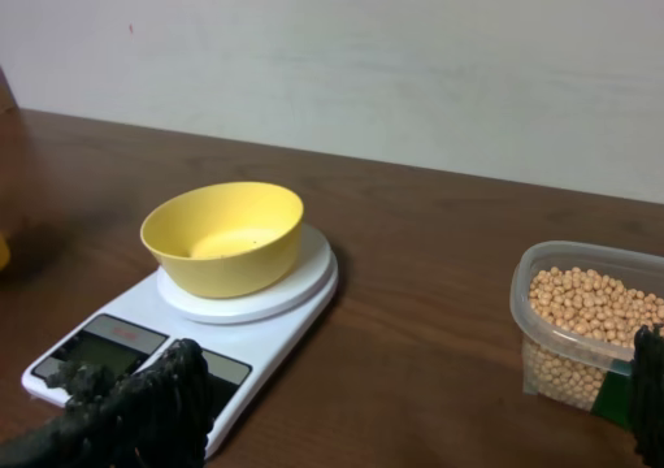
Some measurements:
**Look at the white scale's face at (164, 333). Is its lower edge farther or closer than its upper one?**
closer

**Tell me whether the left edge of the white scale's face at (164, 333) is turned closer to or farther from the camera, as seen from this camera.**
farther from the camera

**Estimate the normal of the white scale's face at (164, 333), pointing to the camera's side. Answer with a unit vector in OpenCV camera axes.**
x=-0.12, y=-0.80, z=-0.59

